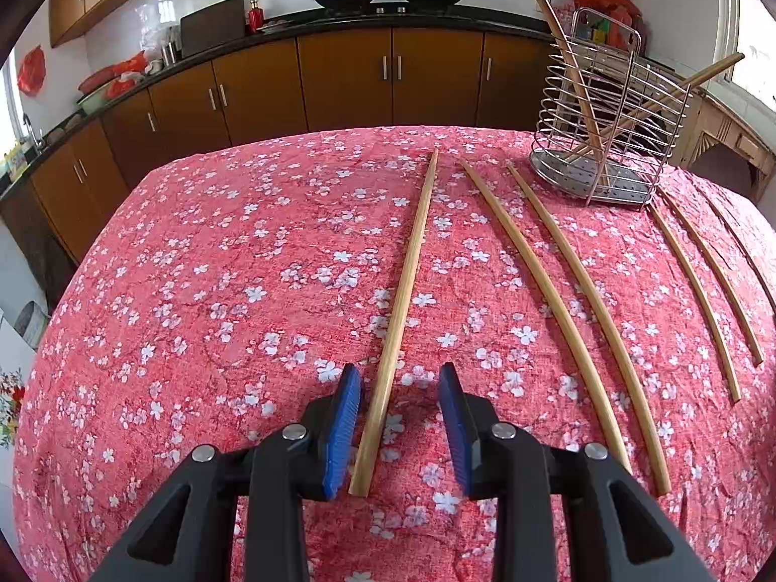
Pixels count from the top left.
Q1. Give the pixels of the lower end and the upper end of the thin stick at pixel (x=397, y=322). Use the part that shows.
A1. (x=357, y=496) and (x=436, y=148)

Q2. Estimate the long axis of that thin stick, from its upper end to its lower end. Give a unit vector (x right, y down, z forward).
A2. [-0.20, 0.76, -0.61]

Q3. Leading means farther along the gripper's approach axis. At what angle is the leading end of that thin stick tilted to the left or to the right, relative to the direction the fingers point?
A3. Right by 13 degrees.

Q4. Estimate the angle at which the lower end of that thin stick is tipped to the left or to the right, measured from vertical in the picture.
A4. Left by 13 degrees.

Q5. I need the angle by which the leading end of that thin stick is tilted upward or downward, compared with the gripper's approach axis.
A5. Up by 36 degrees.

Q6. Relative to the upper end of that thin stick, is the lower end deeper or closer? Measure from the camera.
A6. Closer.

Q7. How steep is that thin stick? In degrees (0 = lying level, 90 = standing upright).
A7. 0 degrees.

